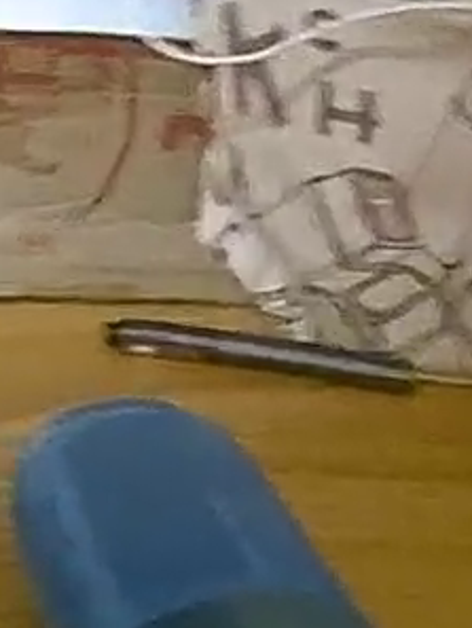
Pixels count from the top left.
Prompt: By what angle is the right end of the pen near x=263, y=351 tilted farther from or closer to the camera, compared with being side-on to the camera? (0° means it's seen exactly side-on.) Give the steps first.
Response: Ends: right x=418, y=380; left x=106, y=331
Axis, left to right (right, down, forward): x=0.99, y=0.09, z=0.09
Result: 7 degrees farther

